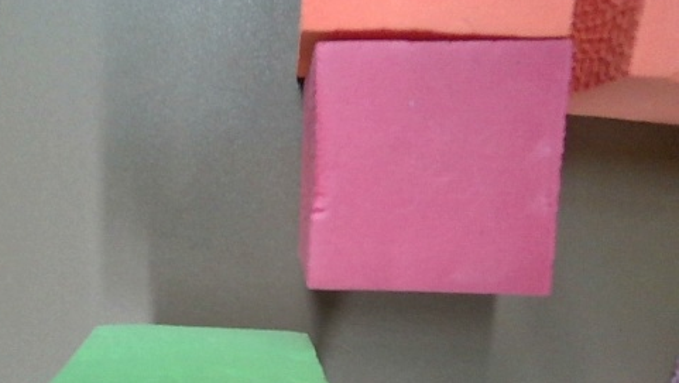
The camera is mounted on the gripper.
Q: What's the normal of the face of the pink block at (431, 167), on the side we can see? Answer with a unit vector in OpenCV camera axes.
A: [0.10, 0.01, -1.00]
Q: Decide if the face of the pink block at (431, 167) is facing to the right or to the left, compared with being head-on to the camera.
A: Right.
